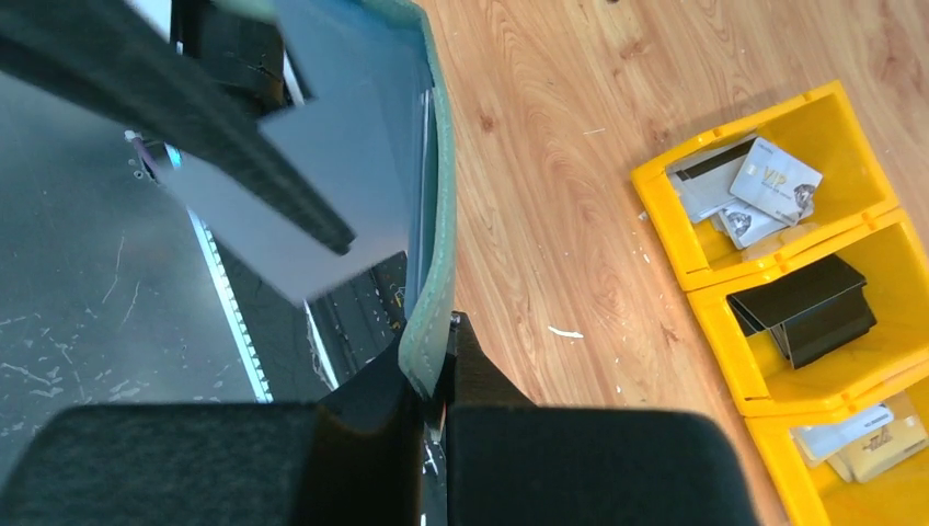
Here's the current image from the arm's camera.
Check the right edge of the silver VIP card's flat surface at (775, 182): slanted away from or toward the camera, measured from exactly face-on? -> away
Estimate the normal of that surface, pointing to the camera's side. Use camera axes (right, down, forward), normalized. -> (0.20, 0.24, -0.95)
